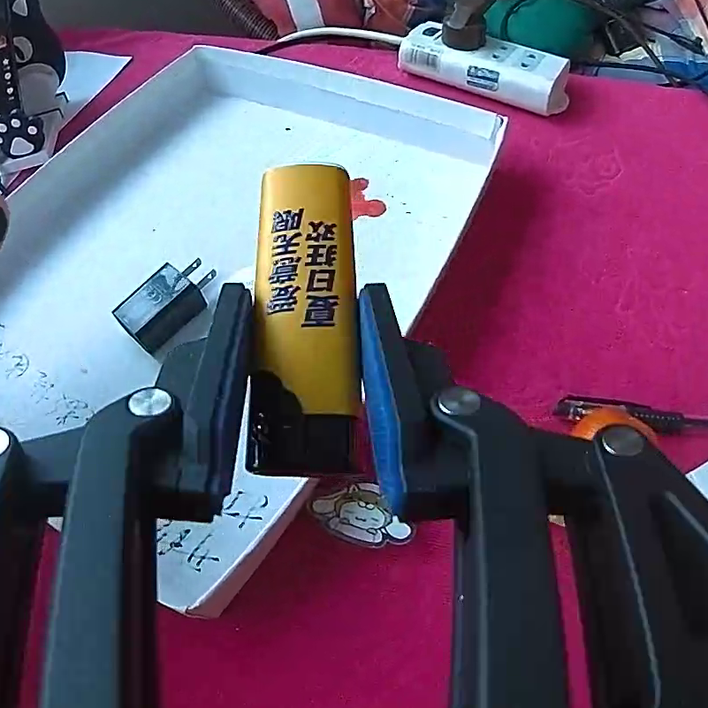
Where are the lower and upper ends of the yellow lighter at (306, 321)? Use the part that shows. (307, 476) and (305, 164)
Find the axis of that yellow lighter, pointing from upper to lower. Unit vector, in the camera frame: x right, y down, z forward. x=0.05, y=0.94, z=-0.32
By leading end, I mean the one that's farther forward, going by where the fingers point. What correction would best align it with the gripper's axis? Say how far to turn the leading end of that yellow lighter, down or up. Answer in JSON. {"turn": "down", "degrees": 35}
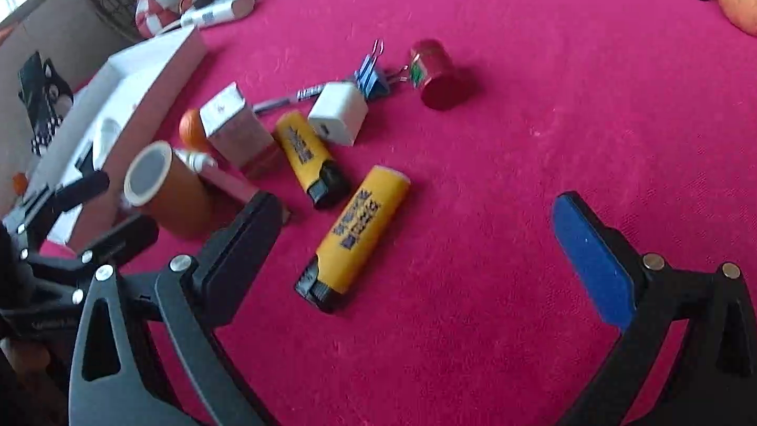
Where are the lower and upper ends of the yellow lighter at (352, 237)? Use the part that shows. (311, 304) and (393, 168)
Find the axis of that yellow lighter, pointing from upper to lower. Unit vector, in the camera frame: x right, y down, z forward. x=-0.48, y=0.84, z=-0.25
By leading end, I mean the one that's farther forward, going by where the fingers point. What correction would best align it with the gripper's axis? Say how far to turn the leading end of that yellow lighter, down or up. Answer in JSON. {"turn": "down", "degrees": 35}
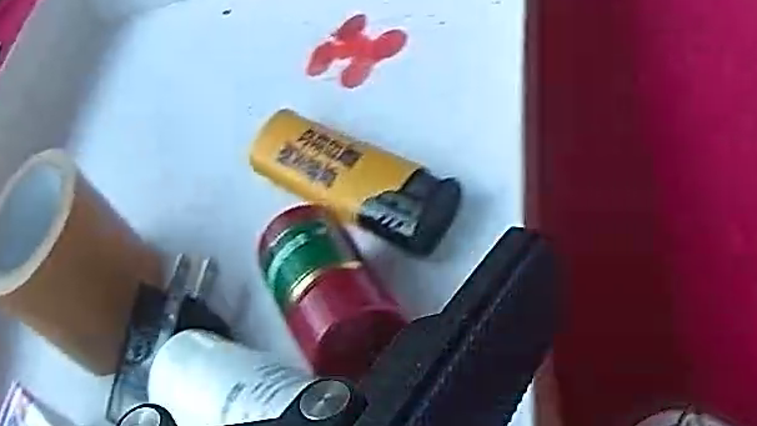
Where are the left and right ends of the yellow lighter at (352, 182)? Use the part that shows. (256, 130) and (451, 229)
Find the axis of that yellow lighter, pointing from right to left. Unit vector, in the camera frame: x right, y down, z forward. x=-0.70, y=-0.31, z=0.64
